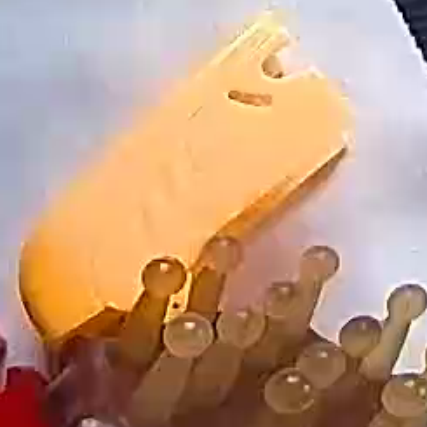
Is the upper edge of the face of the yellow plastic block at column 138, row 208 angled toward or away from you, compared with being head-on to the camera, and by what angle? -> 9 degrees away
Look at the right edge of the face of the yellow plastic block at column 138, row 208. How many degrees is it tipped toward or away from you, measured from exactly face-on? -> 4 degrees toward
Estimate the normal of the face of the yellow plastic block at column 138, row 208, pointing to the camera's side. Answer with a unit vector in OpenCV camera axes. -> (-0.01, -0.14, -0.99)
